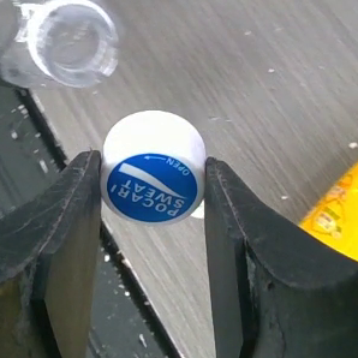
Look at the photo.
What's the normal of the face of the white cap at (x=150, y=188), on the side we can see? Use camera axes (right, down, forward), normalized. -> [0.06, 0.55, -0.84]
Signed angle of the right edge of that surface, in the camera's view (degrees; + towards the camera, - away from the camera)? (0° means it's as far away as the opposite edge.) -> -1
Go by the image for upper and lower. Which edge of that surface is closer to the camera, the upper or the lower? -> Upper
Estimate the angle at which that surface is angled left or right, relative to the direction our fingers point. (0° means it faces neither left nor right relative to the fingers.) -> Right by 2°
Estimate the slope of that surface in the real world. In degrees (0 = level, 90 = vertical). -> 36°
